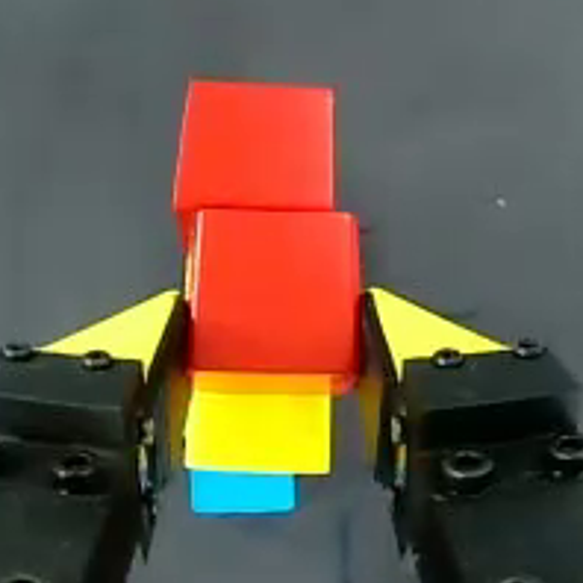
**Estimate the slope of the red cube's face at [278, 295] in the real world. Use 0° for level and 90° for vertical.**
6 degrees

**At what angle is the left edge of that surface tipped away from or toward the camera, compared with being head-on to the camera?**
Toward by 2 degrees

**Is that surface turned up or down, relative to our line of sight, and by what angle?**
Up by 10 degrees

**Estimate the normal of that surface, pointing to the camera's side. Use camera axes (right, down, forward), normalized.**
(0.05, -0.18, -0.98)

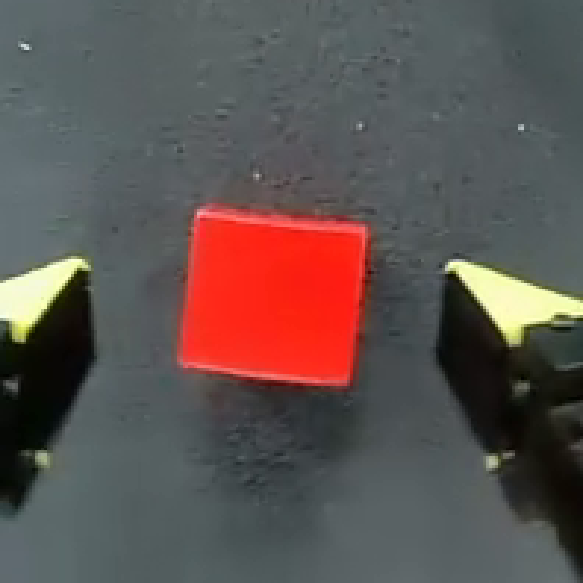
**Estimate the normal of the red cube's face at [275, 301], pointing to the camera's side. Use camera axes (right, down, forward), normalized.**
(-0.04, 0.09, -1.00)

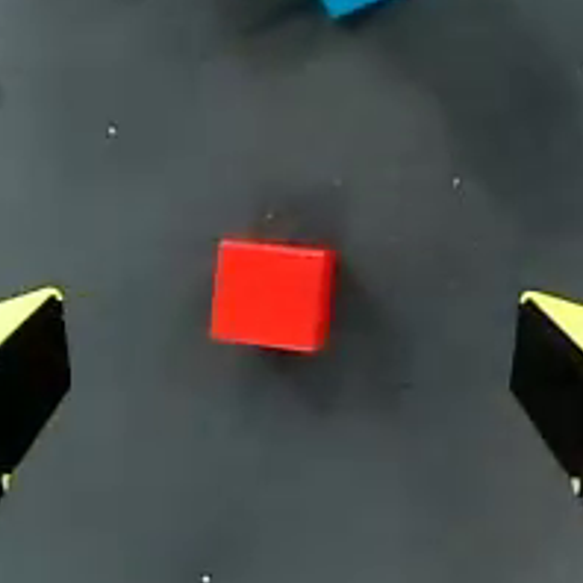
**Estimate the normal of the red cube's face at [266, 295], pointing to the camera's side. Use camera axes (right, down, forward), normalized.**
(-0.18, 0.06, -0.98)

